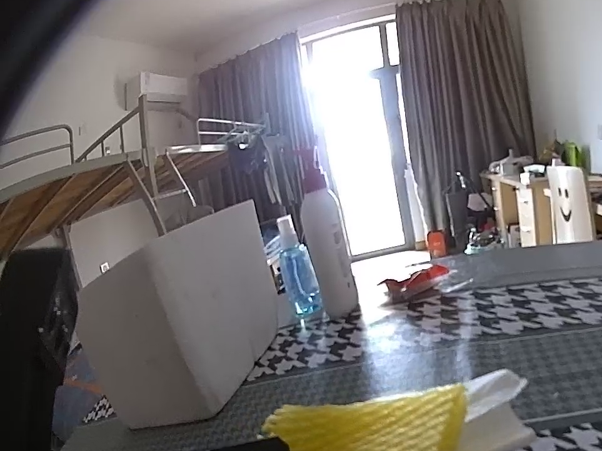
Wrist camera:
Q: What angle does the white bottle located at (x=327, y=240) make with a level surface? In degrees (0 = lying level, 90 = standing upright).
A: 82 degrees
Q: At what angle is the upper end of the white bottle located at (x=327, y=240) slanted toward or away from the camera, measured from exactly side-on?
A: 0 degrees
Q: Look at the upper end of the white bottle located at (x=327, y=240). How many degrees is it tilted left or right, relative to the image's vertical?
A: left by 12 degrees
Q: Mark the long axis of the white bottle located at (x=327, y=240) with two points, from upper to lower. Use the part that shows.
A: (x=313, y=164) and (x=345, y=317)
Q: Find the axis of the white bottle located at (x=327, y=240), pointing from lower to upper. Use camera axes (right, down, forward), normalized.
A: x=-0.24, y=-0.97, z=0.06
